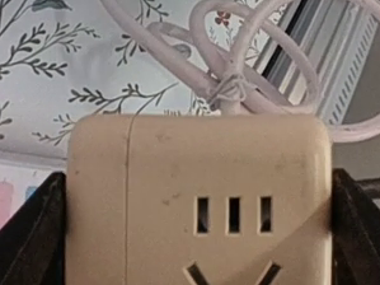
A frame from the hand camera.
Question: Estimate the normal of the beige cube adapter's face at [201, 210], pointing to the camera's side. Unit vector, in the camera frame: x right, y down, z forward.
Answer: x=-0.04, y=-0.01, z=-1.00

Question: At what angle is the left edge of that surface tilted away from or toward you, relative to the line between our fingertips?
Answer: away from me by 2 deg

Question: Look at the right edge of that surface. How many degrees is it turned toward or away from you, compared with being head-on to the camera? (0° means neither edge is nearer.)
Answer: toward me by 1 deg

